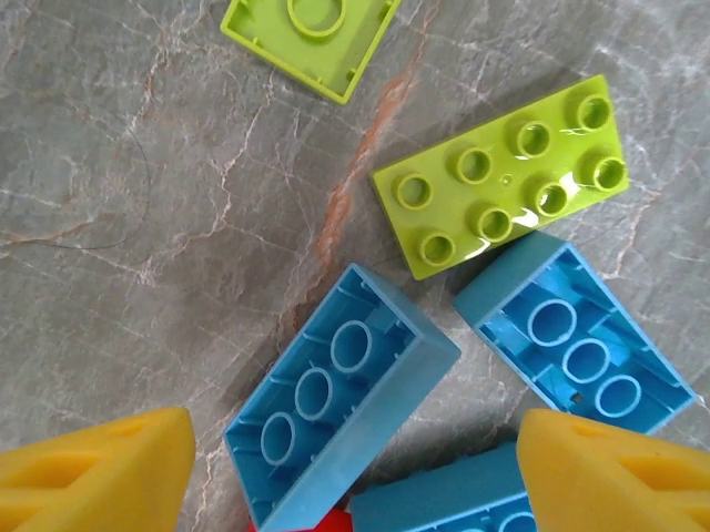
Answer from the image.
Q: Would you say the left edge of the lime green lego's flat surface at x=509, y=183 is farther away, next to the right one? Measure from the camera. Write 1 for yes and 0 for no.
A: 0
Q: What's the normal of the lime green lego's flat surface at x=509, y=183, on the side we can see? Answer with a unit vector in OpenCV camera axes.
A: x=0.10, y=0.25, z=-0.96
